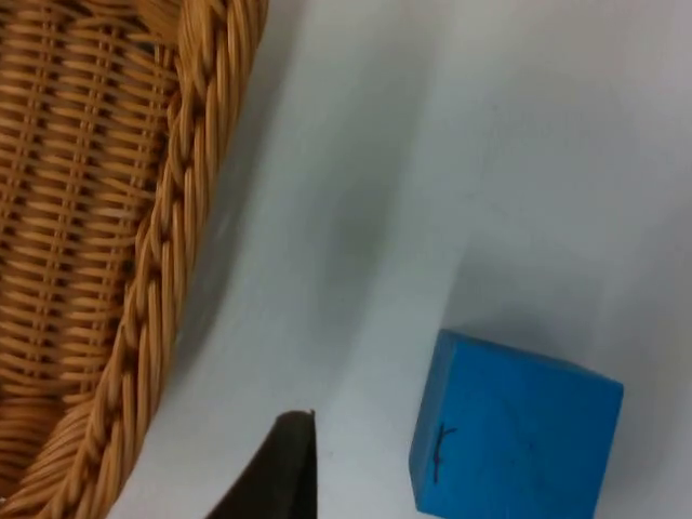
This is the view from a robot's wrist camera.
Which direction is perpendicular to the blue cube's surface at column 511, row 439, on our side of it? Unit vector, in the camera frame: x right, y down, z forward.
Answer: [-0.06, -0.04, -1.00]
